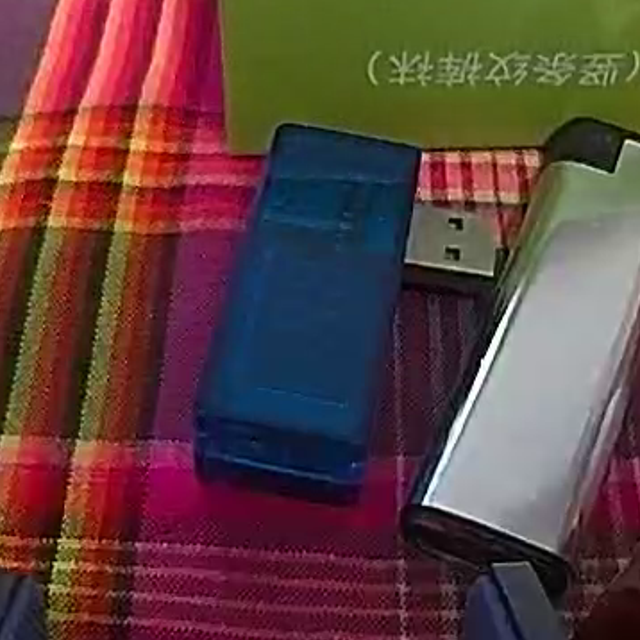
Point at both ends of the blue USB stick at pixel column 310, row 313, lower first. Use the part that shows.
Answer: column 272, row 495 and column 347, row 132
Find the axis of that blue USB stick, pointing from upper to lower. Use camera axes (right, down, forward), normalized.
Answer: x=-0.16, y=0.81, z=-0.57
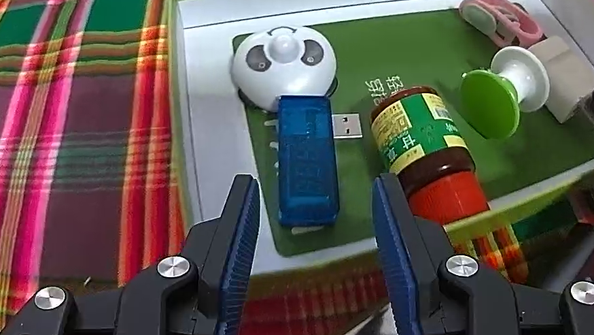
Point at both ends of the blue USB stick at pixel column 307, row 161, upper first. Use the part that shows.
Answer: column 307, row 95 and column 307, row 227
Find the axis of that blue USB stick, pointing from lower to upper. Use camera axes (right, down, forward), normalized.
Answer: x=0.01, y=-0.88, z=0.47
